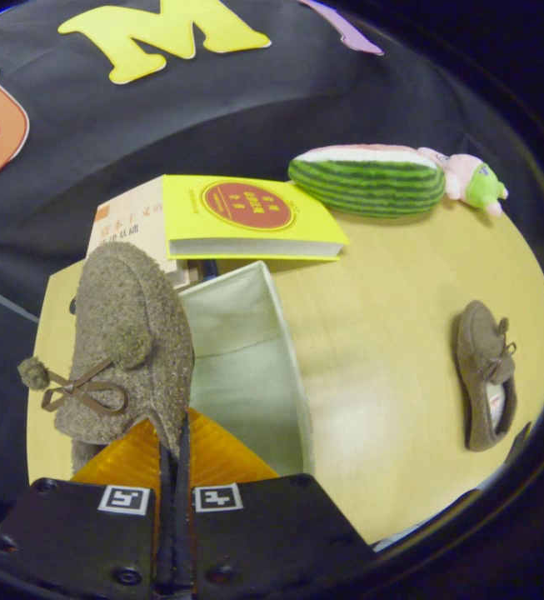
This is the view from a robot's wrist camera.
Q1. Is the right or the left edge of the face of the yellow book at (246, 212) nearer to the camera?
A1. Left.

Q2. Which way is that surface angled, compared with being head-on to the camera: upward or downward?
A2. Up.

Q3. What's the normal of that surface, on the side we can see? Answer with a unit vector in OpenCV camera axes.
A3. (0.33, -0.55, -0.77)

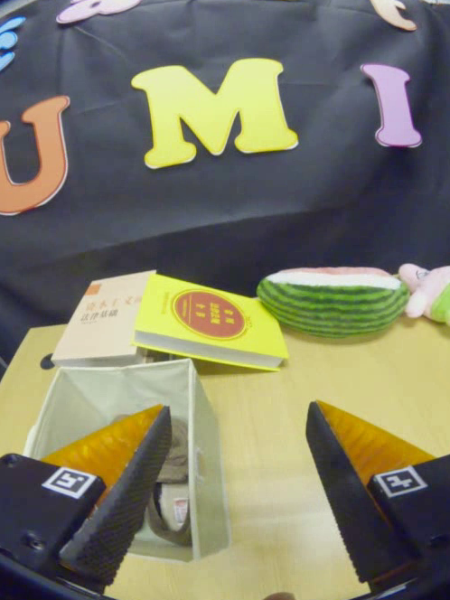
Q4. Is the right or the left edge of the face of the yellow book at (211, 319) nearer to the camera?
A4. Left.

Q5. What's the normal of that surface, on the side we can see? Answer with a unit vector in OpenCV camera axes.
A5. (0.36, -0.77, -0.52)

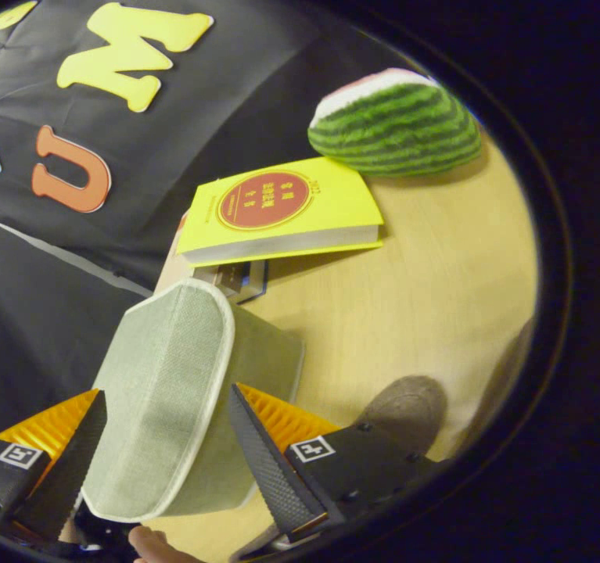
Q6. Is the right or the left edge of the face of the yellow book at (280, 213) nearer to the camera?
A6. Right.

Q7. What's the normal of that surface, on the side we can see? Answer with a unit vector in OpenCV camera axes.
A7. (-0.17, -0.54, -0.83)

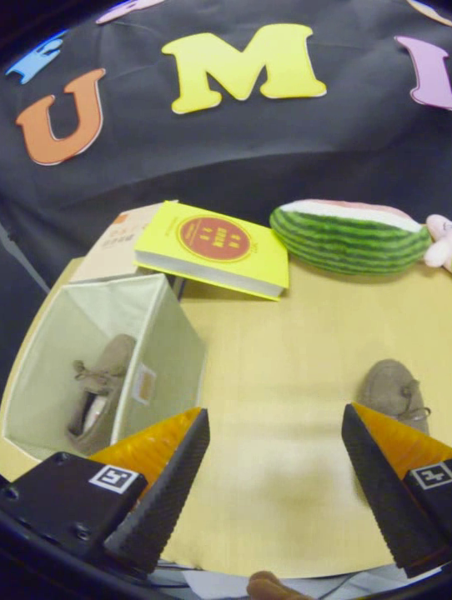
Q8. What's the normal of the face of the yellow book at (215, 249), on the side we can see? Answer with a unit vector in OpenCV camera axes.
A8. (0.26, -0.60, -0.76)

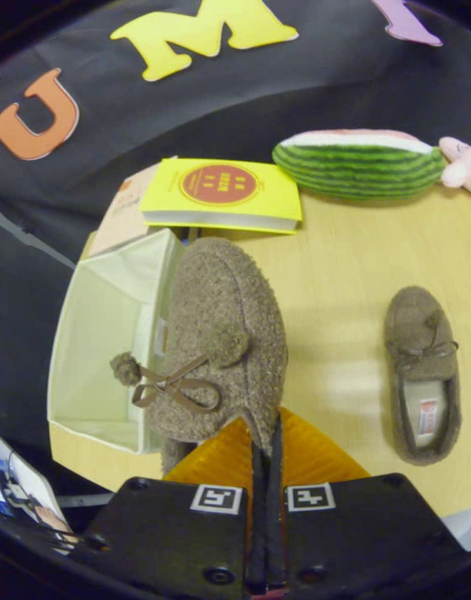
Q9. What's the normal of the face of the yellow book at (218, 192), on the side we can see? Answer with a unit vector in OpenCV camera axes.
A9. (0.07, -0.43, -0.90)

